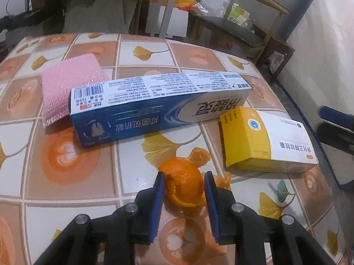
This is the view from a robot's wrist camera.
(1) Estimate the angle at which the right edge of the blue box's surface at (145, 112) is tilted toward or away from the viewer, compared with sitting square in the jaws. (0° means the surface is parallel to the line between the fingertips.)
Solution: away from the viewer by 27 degrees
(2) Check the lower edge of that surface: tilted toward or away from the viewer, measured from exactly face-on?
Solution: away from the viewer
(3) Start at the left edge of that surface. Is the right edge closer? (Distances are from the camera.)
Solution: no
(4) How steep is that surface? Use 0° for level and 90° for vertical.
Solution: 86 degrees
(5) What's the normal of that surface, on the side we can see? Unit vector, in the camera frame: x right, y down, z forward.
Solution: (0.43, 0.73, -0.53)
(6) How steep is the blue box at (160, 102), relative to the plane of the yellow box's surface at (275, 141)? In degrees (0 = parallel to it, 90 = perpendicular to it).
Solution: 2 degrees
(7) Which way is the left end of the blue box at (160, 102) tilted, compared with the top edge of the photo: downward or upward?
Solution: downward
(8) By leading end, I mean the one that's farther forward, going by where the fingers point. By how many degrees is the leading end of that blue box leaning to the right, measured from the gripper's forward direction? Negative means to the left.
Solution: 61
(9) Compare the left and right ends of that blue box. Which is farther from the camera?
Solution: the right end
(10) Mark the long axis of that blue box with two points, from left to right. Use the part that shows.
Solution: (71, 122) and (251, 90)
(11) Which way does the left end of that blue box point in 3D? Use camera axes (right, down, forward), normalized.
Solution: (-0.88, 0.23, -0.41)
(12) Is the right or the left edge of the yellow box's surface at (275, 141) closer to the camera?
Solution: the left edge
